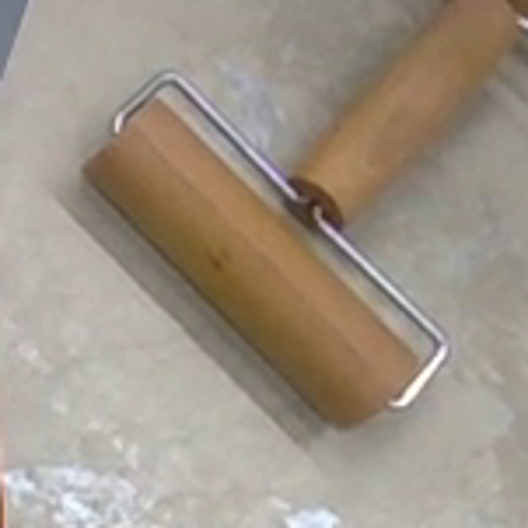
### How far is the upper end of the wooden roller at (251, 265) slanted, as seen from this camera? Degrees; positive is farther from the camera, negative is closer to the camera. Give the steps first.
Ends: upper (121, 125); lower (383, 409)
Axis, lower to upper (right, down, forward): (-0.67, -0.74, -0.10)
Result: -6

